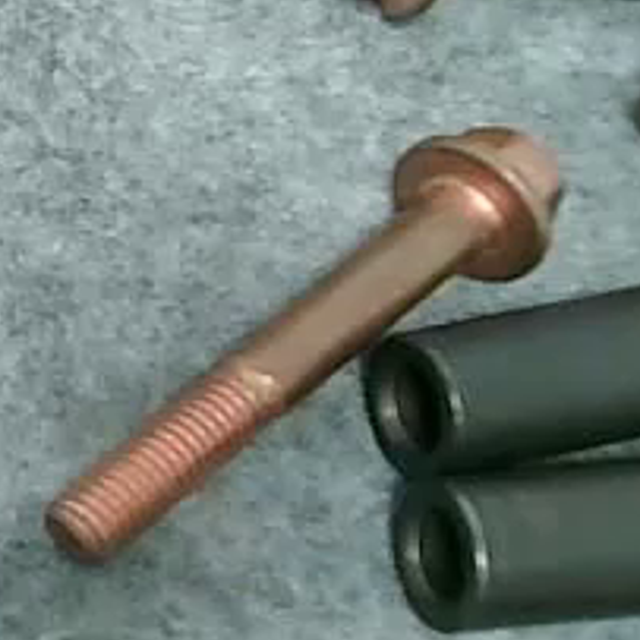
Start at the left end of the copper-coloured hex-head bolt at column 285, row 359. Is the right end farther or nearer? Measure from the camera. Farther.
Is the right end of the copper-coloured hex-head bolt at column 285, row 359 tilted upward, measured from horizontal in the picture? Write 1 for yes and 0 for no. 1
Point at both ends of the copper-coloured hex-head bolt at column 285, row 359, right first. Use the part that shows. column 543, row 146 and column 59, row 546
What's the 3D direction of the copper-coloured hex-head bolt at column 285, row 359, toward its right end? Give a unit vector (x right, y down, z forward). x=0.64, y=-0.57, z=0.51
